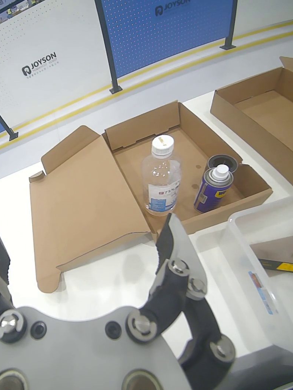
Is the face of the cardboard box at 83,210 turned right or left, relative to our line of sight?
Left.
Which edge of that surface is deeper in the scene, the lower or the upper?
Upper.
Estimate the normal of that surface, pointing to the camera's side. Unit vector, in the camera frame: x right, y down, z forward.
[-0.24, -0.46, -0.86]
